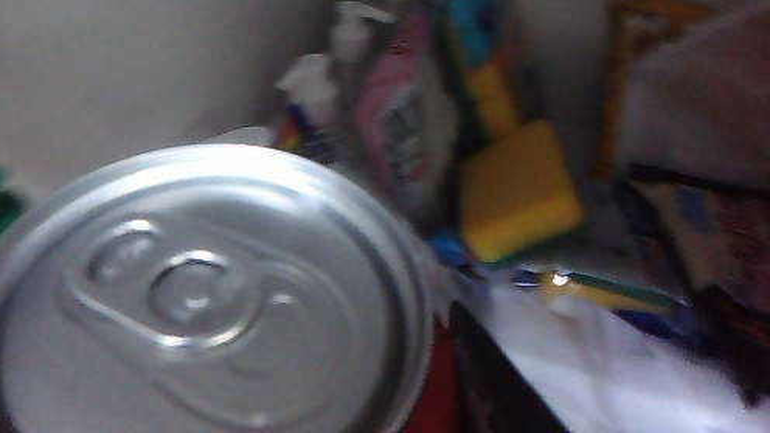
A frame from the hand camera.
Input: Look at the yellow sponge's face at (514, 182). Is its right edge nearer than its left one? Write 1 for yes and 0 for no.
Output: 1
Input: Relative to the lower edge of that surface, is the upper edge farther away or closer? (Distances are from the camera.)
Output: farther away
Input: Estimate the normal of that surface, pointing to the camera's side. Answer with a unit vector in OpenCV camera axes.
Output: (-0.41, -0.71, -0.58)
